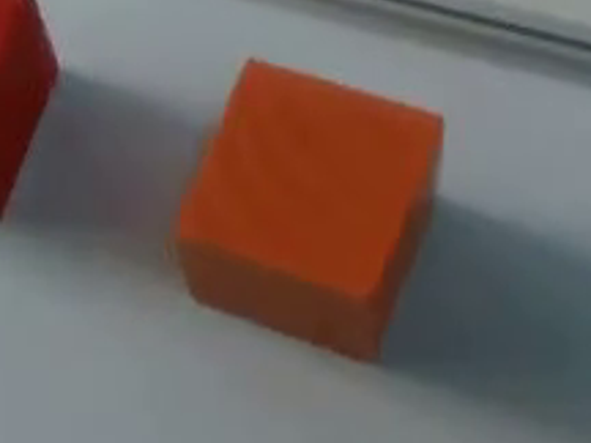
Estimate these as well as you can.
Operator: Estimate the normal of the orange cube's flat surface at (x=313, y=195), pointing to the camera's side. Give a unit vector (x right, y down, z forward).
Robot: [-0.05, -0.36, -0.93]
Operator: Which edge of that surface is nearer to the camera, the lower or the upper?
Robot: Lower
